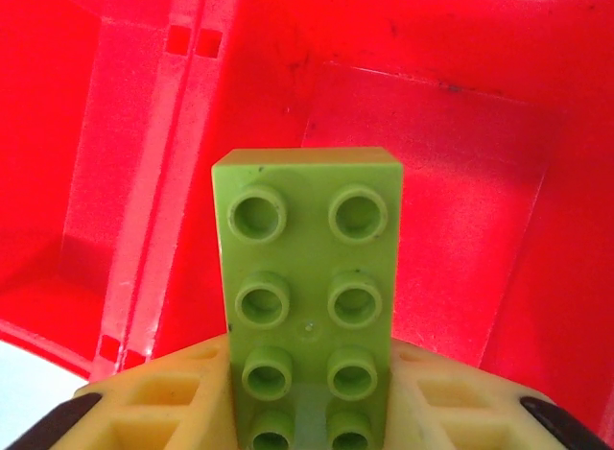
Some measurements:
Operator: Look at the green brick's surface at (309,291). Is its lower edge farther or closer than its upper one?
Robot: Farther.
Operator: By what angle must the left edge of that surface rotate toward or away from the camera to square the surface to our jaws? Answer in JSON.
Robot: {"turn": "toward", "degrees": 1}
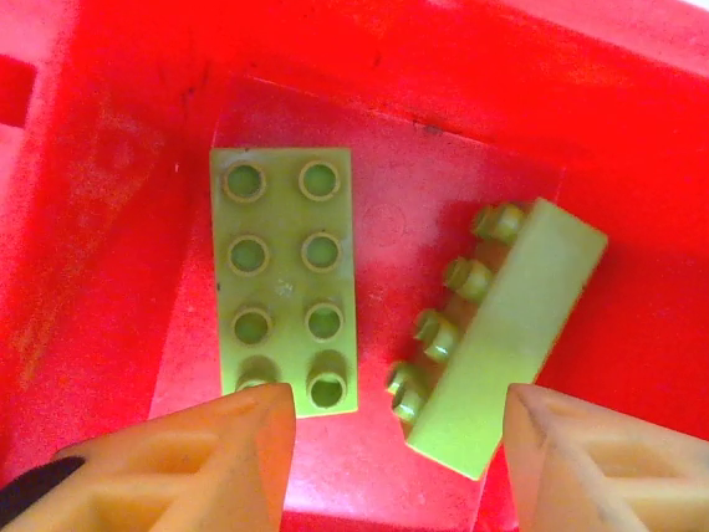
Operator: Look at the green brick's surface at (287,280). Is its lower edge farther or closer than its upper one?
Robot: Farther.
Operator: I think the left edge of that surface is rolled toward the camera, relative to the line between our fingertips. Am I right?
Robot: Yes.
